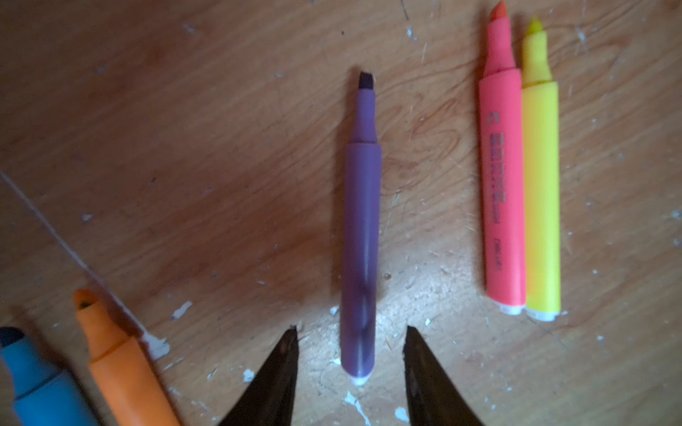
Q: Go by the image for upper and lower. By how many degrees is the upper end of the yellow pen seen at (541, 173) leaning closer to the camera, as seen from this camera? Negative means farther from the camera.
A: 6
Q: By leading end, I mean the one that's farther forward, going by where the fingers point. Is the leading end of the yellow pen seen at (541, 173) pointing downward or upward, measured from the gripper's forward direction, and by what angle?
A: 70 degrees up
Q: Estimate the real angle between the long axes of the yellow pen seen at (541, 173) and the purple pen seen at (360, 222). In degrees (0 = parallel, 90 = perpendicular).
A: 9 degrees
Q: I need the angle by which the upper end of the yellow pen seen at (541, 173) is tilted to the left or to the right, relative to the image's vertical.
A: 2 degrees left
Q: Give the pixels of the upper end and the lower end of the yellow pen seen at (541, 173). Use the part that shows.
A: (537, 15) and (545, 321)
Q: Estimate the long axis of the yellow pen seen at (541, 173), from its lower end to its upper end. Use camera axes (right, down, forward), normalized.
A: (-0.13, -0.98, -0.15)
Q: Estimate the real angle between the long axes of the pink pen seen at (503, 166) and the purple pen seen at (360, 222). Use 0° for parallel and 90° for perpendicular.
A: 9 degrees
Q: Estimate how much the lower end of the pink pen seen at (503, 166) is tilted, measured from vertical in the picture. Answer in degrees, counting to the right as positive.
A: 1
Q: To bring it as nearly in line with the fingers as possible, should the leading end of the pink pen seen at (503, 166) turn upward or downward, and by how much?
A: turn it 71 degrees down
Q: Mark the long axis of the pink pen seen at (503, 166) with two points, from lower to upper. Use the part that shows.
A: (506, 313) and (498, 2)
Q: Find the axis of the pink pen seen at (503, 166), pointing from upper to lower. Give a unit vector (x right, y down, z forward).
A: (0.12, 0.98, 0.17)
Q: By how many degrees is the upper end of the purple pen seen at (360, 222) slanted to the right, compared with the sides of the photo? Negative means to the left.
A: 2
